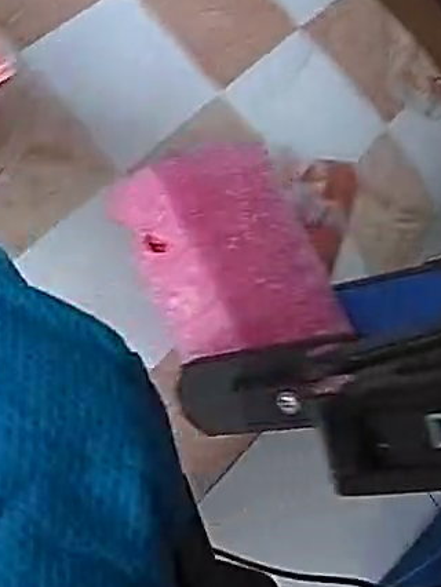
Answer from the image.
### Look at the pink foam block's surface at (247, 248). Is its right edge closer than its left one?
No.

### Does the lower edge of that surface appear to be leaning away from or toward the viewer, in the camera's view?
Toward the viewer.

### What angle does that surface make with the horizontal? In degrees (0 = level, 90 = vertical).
9 deg.

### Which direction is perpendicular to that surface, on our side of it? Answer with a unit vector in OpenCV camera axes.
x=0.56, y=-0.34, z=-0.76

